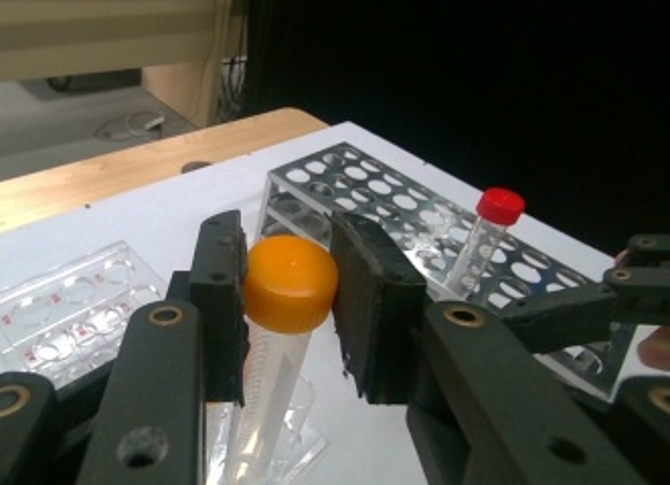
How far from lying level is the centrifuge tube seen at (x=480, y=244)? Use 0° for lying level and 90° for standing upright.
83 degrees

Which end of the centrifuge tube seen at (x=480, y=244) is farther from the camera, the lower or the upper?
Lower

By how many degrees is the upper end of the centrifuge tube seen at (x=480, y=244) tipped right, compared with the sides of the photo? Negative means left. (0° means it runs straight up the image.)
28

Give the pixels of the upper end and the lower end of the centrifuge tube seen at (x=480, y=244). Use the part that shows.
(x=508, y=190) and (x=453, y=296)

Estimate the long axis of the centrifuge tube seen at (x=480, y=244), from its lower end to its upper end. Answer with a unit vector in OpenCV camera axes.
x=0.16, y=-0.74, z=-0.65

